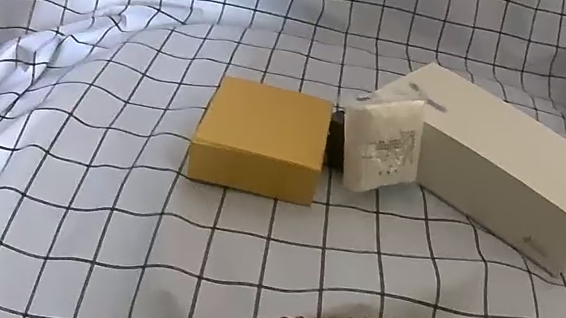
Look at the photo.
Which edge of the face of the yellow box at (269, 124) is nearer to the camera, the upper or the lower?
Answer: Lower
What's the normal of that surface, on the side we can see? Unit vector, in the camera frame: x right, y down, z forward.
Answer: (0.18, -0.73, -0.66)
